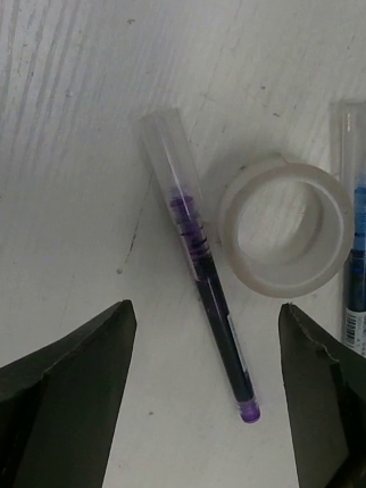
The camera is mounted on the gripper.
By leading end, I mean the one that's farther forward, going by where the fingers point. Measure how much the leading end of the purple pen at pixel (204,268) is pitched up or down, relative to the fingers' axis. 61 deg up
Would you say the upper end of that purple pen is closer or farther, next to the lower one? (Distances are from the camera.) Closer
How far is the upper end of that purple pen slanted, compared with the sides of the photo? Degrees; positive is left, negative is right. 17
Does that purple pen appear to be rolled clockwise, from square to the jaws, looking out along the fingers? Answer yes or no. No
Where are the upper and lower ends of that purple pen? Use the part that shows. (156,113) and (251,422)
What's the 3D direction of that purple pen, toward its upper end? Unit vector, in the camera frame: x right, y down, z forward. x=-0.29, y=-0.91, z=-0.29
